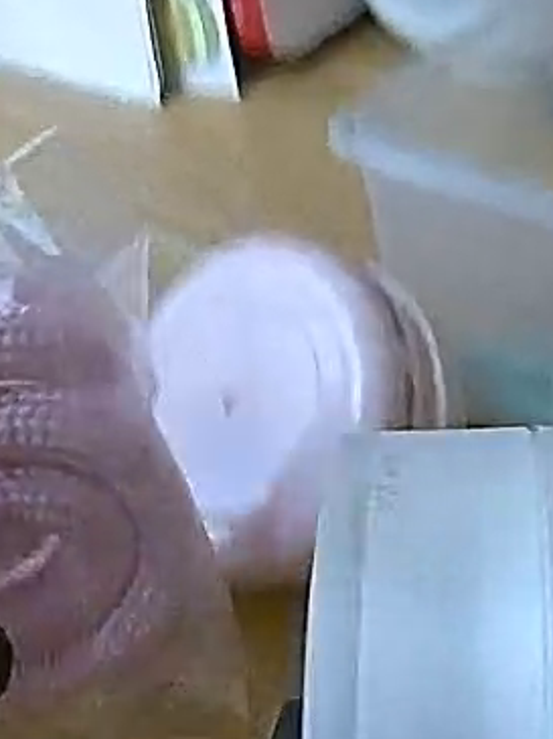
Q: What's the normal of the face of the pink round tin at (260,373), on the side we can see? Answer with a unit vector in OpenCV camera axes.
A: (-0.49, -0.27, -0.83)
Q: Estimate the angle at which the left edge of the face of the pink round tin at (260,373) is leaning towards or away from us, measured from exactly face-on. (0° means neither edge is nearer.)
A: 31 degrees away
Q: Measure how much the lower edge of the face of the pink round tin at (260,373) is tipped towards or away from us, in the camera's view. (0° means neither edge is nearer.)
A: 18 degrees towards
